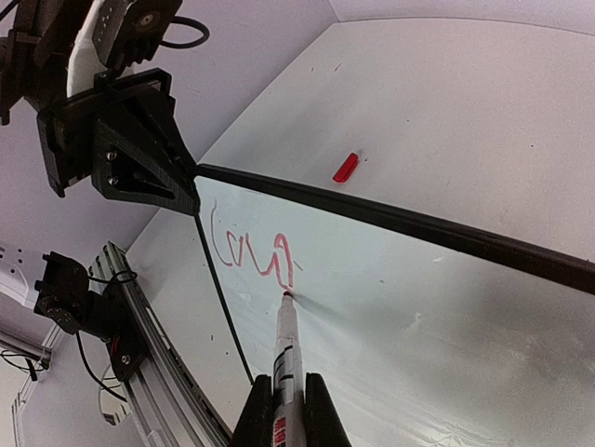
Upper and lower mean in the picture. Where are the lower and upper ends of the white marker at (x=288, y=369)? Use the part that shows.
(x=288, y=446) and (x=287, y=292)
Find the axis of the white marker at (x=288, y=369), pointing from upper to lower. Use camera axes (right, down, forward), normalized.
x=0.03, y=0.29, z=-0.96
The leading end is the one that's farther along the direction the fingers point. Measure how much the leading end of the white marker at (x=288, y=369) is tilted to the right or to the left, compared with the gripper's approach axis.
0°
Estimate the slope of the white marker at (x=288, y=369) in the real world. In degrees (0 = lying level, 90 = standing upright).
31°
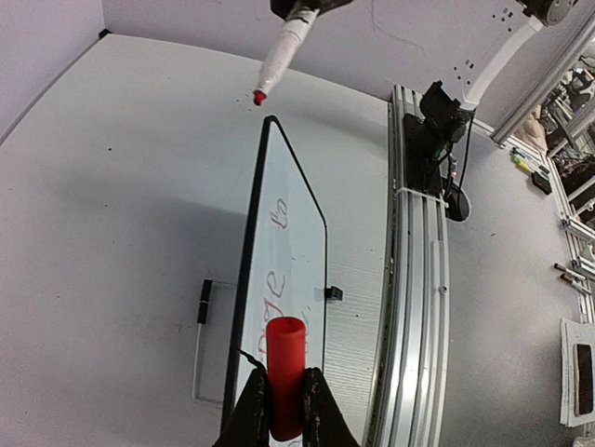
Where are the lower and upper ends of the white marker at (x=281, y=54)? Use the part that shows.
(x=256, y=105) and (x=307, y=4)
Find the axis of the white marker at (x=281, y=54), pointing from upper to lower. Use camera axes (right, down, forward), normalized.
x=-0.32, y=0.92, z=-0.21
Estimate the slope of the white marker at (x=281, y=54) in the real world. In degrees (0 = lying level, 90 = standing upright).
19°
